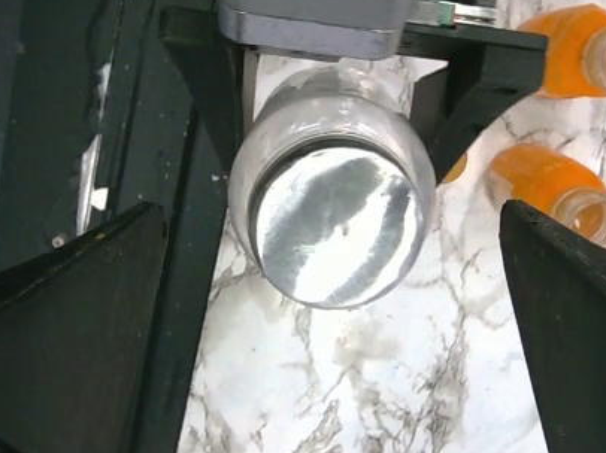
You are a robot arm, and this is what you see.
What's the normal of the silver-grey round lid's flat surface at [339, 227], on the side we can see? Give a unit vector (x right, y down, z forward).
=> x=-0.04, y=0.33, z=-0.94
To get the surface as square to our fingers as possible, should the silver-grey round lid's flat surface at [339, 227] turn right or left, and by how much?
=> turn it 4° left
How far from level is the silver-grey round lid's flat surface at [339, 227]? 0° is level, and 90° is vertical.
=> 3°
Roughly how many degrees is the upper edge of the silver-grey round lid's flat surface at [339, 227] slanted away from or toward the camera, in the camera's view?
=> 20° toward
